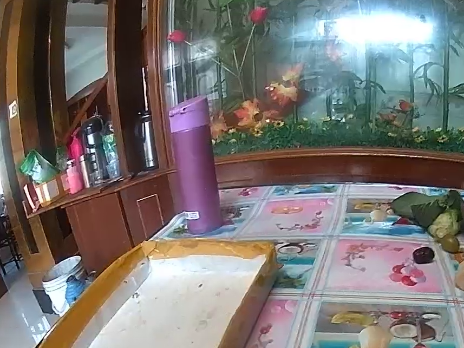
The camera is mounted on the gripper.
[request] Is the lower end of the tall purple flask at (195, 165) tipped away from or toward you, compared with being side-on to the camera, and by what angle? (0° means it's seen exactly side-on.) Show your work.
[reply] Ends: lower (207, 232); upper (187, 99)
Axis, upper to lower (right, down, forward): x=0.16, y=0.97, z=0.18
Result: 8 degrees away from me.
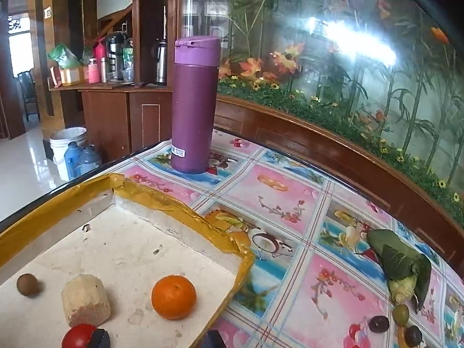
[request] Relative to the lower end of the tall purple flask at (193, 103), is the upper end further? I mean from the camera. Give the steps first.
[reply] Ends: upper (194, 34); lower (189, 173)
Axis, lower to upper (right, down, forward): x=0.17, y=-0.89, z=-0.42
Result: No.
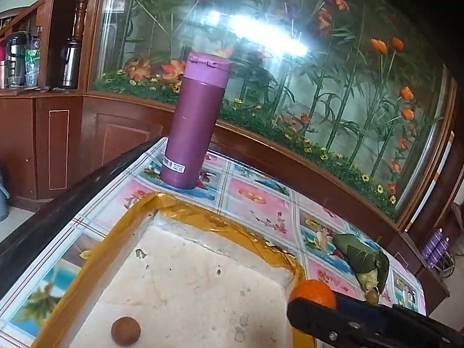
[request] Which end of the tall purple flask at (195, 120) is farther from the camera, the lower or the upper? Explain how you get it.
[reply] Ends: lower (173, 187); upper (215, 55)
Axis, upper to lower (right, down, forward): x=-0.40, y=0.87, z=0.29
Result: The lower end.
